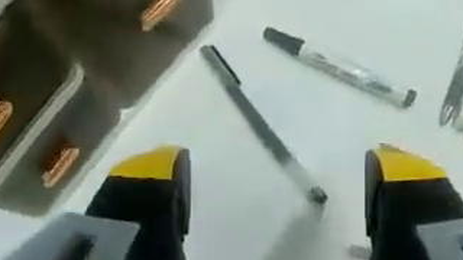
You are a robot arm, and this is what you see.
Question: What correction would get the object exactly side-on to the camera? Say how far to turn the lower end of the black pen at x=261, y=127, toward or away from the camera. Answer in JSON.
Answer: {"turn": "away", "degrees": 15}

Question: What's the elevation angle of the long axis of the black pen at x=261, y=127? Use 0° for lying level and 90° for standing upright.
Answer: 0 degrees

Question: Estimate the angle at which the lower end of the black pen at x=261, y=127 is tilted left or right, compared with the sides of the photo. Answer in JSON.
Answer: {"direction": "right", "degrees": 36}

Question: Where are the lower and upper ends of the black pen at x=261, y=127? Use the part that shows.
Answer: x=322, y=205 and x=204, y=44

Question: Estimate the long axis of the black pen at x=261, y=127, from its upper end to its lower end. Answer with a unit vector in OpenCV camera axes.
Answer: x=0.52, y=0.81, z=-0.28

